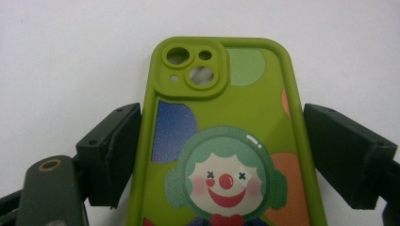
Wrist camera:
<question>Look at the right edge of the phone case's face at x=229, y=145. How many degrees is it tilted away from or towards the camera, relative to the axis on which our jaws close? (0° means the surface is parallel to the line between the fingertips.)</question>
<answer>0°.</answer>
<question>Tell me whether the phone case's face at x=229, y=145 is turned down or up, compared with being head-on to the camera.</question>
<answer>Up.</answer>
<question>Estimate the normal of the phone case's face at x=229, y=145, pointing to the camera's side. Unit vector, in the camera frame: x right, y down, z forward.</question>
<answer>(0.00, -0.43, -0.90)</answer>
